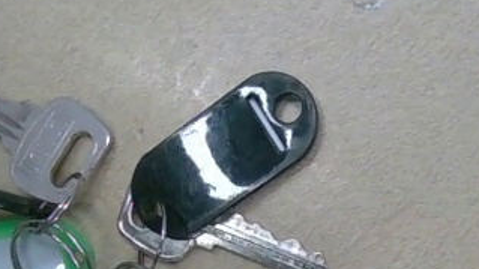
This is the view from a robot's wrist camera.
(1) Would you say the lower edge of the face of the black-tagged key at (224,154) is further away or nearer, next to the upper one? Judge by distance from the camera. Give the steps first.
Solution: Normal (right, down, forward): x=-0.29, y=-0.23, z=-0.93
Result: nearer
